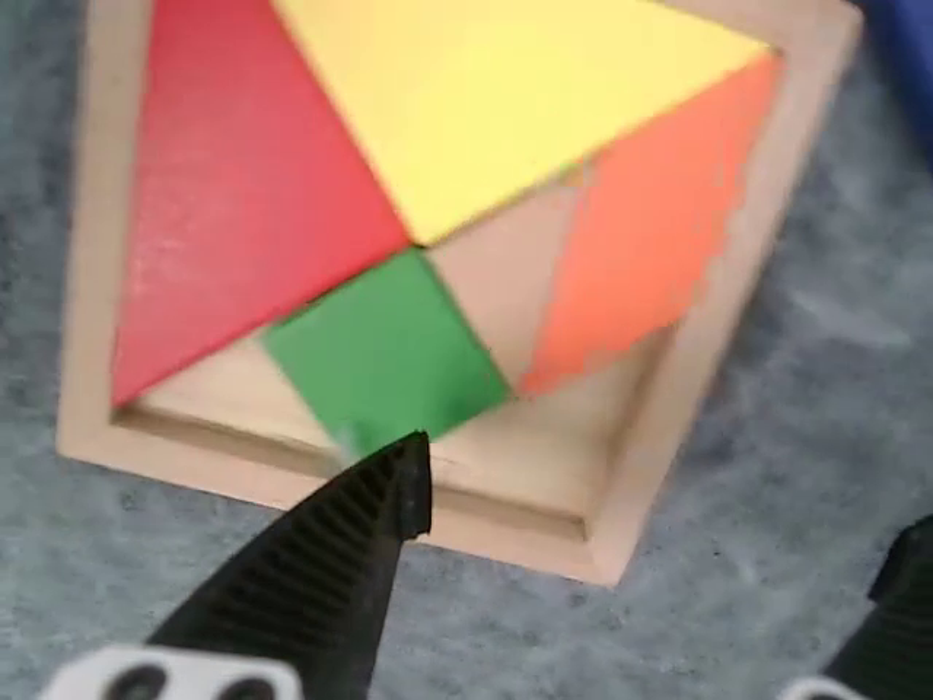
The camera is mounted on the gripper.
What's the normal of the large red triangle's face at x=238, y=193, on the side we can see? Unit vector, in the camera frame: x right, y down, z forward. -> (-0.02, 0.30, -0.95)
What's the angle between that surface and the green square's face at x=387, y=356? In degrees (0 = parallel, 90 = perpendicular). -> 5 degrees
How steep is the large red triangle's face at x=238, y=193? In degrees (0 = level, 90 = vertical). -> 5 degrees
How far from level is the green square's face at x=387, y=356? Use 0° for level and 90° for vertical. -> 2 degrees
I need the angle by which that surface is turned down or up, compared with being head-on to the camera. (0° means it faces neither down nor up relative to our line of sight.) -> 22 degrees down
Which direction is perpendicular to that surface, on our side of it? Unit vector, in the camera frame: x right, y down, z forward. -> (0.03, 0.37, -0.93)
